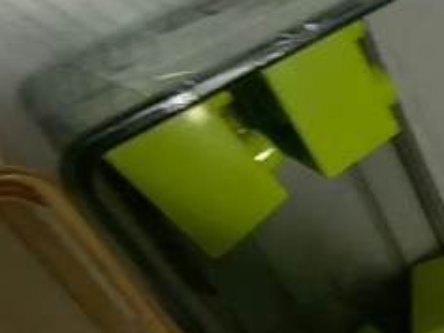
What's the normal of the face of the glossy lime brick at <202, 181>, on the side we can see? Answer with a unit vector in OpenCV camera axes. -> (0.38, 0.22, -0.90)
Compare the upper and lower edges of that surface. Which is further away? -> lower
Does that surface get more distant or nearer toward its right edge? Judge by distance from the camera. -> more distant
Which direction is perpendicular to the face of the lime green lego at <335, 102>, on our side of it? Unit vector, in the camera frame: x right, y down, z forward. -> (0.33, 0.22, -0.92)
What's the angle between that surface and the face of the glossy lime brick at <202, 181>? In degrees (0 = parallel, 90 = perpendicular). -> 3°
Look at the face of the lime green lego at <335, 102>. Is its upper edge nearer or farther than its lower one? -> nearer
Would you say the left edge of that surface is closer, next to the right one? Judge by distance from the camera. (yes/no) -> yes
